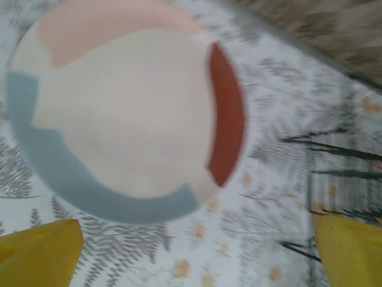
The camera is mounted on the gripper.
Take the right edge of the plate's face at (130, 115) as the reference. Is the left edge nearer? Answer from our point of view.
Yes.

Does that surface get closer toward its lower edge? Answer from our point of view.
Yes.

